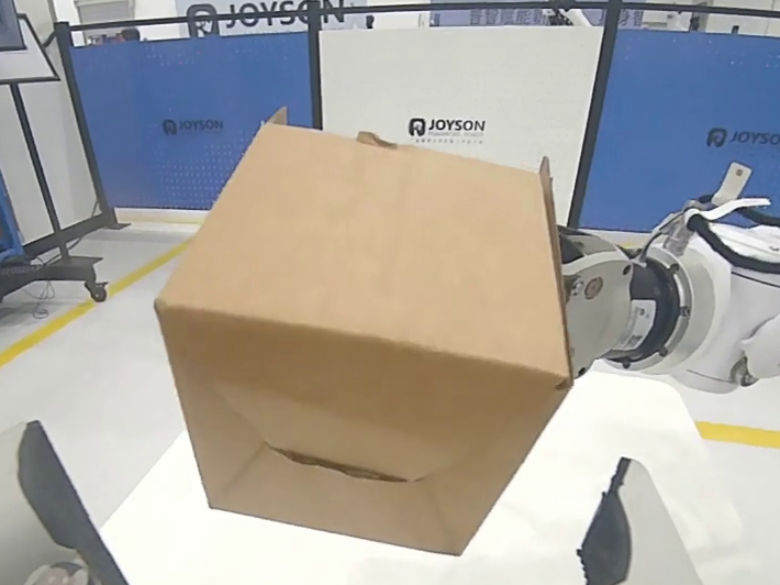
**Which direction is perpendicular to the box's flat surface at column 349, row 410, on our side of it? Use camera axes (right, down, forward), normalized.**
(-0.11, 0.61, -0.79)

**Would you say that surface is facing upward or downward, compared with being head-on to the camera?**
downward

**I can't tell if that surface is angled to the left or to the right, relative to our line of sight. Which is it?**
to the left

